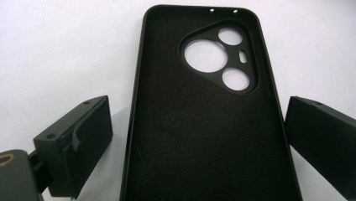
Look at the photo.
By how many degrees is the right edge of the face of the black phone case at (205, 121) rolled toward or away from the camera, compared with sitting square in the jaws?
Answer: 3 degrees away
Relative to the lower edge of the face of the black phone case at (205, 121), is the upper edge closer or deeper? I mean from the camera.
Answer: deeper
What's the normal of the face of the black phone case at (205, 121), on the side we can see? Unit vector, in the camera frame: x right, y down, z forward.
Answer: x=0.06, y=-0.43, z=-0.90
